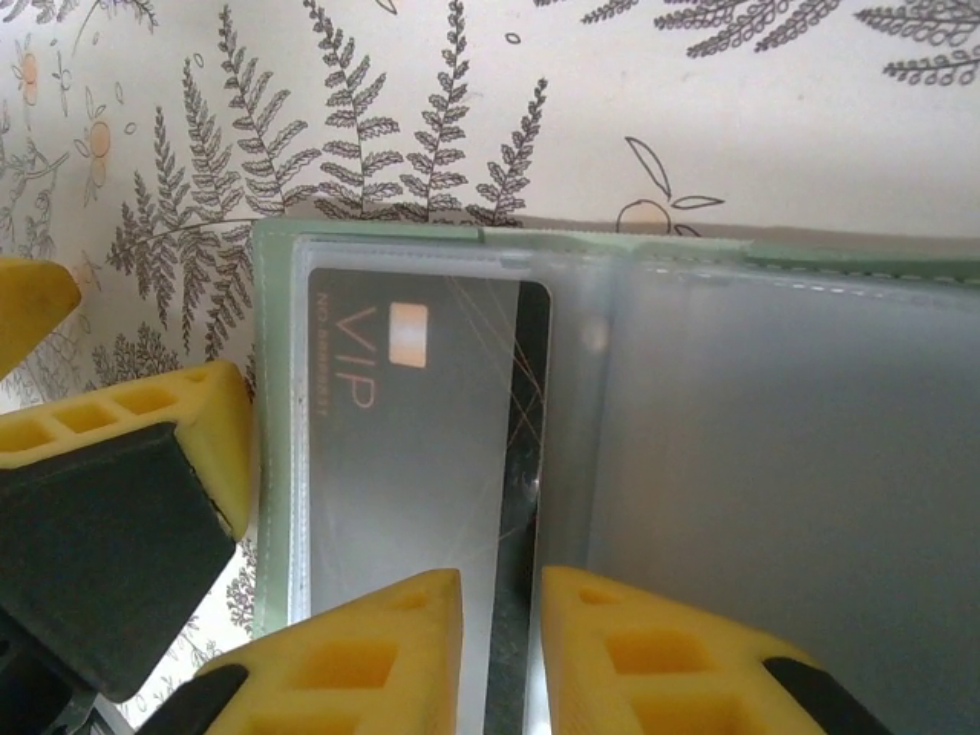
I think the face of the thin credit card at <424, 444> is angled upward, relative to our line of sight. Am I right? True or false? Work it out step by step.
Normal (right, down, forward): x=-0.55, y=0.09, z=-0.83
Result: False
